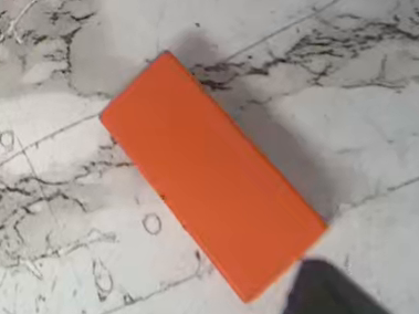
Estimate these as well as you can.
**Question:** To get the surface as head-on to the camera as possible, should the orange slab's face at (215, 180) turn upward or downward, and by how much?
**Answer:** turn it down by 3 deg

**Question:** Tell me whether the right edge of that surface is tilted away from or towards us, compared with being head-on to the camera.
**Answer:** towards

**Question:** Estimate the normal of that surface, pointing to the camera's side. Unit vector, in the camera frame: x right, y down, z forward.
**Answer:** (-0.18, -0.08, -0.98)

